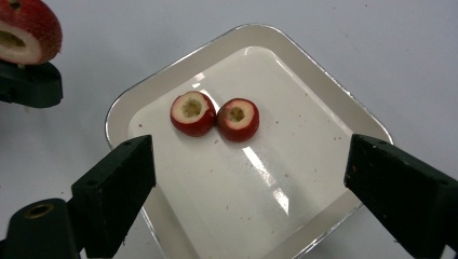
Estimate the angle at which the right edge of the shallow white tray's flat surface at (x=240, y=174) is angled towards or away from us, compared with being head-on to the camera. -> towards us by 2°
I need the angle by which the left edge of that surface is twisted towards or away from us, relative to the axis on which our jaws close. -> away from us by 5°
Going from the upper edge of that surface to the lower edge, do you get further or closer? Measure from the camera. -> closer
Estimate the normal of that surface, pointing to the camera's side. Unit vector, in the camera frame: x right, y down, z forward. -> x=-0.08, y=-0.39, z=-0.92
